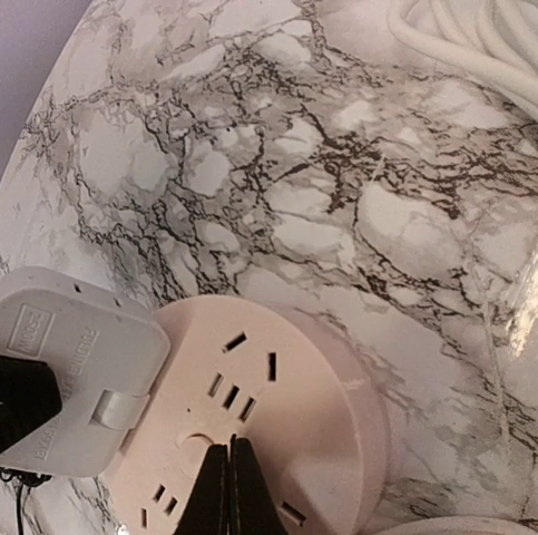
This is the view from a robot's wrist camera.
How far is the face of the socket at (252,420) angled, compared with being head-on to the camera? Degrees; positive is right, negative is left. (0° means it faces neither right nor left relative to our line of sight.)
-32
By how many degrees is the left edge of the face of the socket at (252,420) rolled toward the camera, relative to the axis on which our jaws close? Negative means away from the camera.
-37
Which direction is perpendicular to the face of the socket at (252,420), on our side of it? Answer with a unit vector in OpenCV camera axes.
x=-0.50, y=-0.24, z=-0.83
